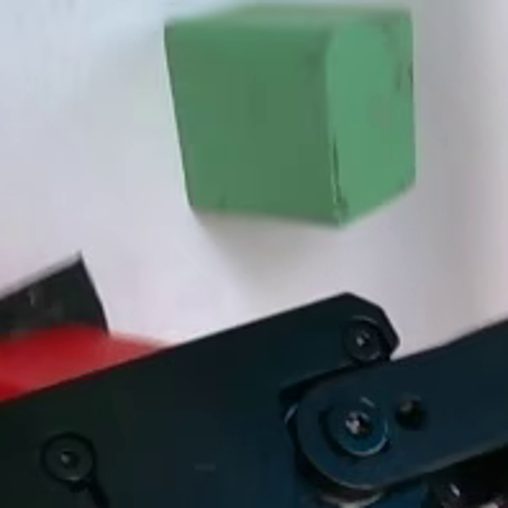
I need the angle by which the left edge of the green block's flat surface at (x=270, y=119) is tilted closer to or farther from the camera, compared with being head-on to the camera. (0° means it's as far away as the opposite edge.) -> farther by 32 degrees
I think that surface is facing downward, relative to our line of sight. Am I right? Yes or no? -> yes
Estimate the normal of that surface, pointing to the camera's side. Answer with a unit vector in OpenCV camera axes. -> [-0.53, 0.34, -0.78]
